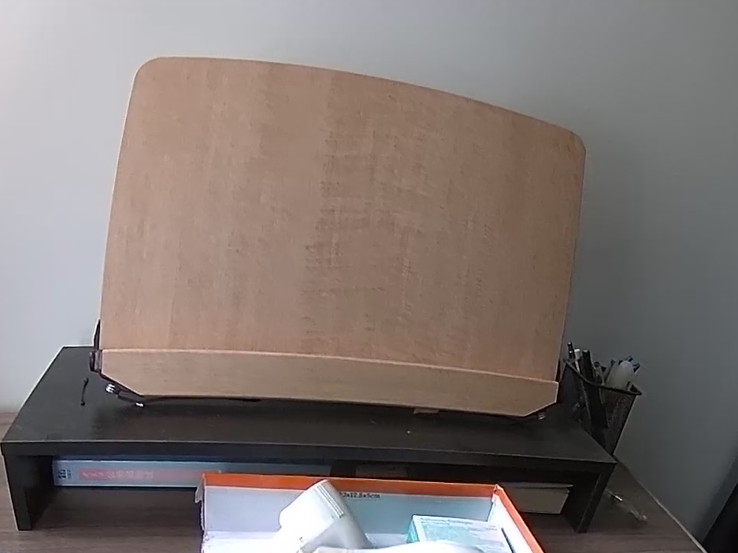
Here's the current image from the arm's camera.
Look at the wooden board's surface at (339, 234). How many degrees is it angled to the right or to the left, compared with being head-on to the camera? Right by 11 degrees.
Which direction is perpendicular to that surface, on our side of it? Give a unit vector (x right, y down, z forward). x=0.24, y=-0.04, z=-0.97
